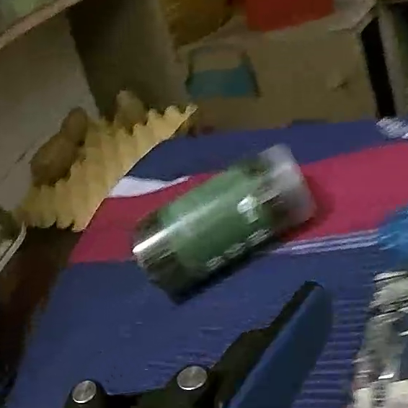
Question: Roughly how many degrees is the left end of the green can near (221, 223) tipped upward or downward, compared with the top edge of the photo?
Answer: Down by 31 deg

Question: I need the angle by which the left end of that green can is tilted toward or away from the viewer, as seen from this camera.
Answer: Away by 2 deg

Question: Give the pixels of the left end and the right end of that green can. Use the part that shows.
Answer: (141, 272) and (304, 175)

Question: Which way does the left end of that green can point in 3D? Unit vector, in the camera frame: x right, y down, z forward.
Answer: [-0.88, 0.48, 0.05]

